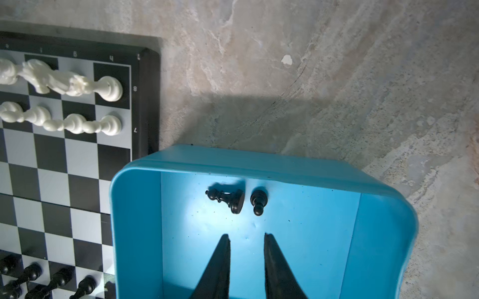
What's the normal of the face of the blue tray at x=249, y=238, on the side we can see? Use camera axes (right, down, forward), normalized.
(-0.11, 0.19, -0.97)

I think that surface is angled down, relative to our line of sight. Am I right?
Yes

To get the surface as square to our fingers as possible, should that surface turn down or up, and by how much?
Turn it 16° down

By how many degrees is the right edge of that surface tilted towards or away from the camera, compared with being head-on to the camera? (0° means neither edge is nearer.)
4° towards

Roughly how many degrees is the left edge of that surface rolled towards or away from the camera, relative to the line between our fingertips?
5° away

